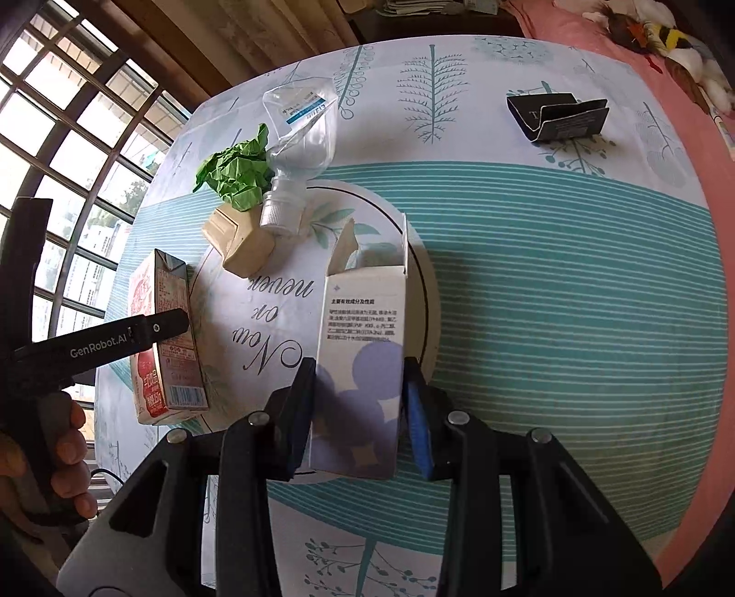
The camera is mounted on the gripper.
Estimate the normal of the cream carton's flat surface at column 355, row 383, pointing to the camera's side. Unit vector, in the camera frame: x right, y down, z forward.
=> [-0.21, -0.27, -0.94]
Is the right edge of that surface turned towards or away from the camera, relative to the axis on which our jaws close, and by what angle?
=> towards by 14°
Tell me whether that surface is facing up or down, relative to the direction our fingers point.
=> up
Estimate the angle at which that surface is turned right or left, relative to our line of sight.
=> left by 15°
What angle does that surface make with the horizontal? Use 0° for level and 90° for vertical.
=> 7°
